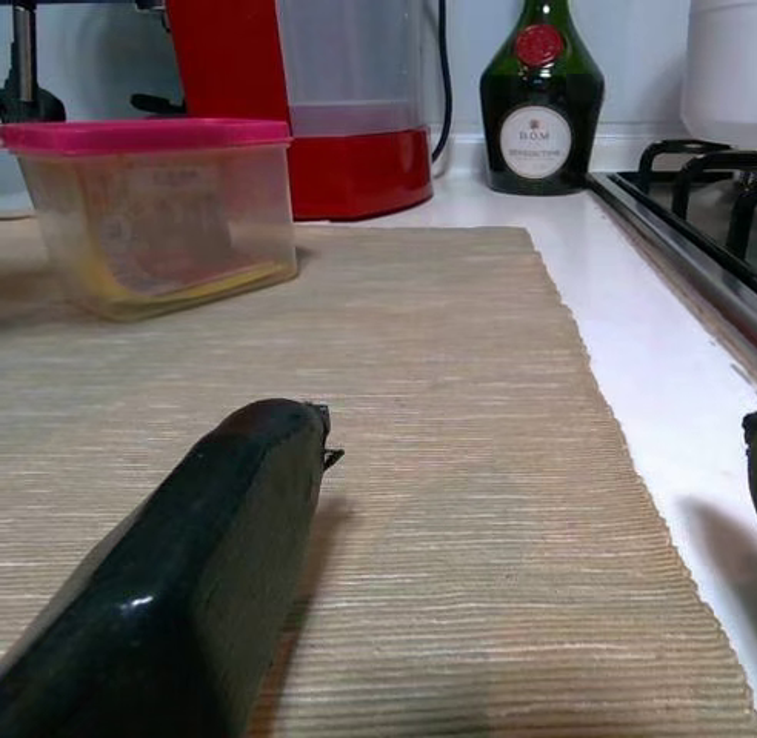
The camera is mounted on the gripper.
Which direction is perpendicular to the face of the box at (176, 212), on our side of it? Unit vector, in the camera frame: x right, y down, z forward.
x=0.67, y=0.35, z=-0.65

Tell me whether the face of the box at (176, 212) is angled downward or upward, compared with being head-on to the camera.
down

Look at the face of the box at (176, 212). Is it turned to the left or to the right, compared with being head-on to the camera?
right

